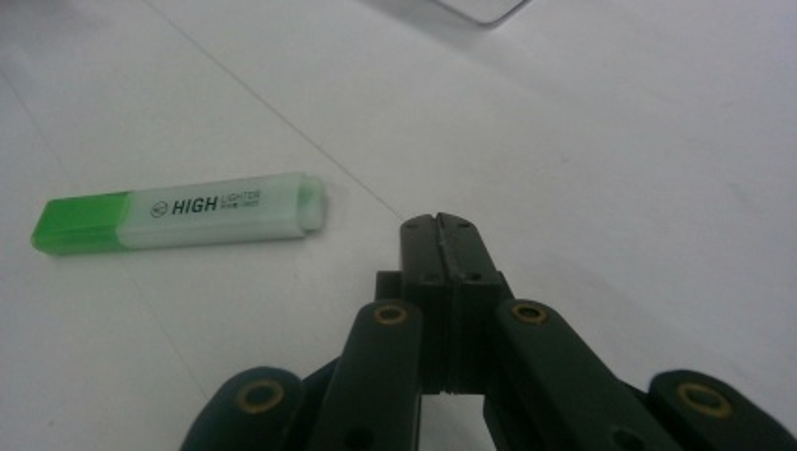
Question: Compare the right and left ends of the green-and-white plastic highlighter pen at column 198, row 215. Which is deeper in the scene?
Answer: The left end

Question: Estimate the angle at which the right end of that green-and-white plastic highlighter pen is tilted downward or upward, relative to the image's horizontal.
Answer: 6° upward

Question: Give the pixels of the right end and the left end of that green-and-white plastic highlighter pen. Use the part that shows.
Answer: column 325, row 202 and column 31, row 231

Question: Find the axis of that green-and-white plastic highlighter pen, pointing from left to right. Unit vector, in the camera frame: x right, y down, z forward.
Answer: (0.99, -0.09, -0.14)

